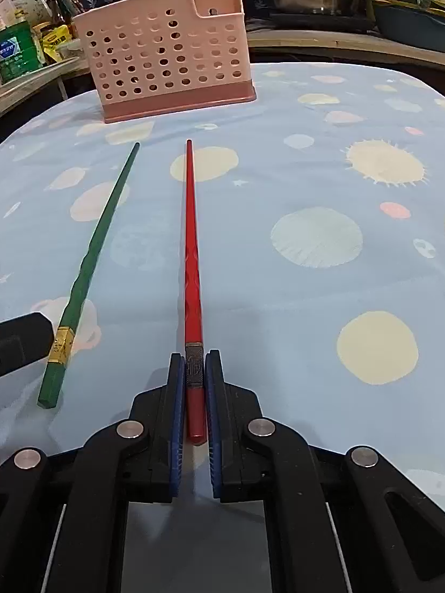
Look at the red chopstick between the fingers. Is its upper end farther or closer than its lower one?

Farther.

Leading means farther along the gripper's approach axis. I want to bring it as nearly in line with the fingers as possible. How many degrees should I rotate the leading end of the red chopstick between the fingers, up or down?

Turn it 32 degrees down.

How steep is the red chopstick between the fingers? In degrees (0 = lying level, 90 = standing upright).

1 degree.

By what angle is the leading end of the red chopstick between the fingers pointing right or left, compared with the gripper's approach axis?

2 degrees left.

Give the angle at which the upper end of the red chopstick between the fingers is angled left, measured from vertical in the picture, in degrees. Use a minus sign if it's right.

1

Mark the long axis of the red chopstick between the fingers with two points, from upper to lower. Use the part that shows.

(188, 140) and (196, 444)

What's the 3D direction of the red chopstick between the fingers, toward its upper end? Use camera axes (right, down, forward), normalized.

[-0.08, -0.76, 0.65]

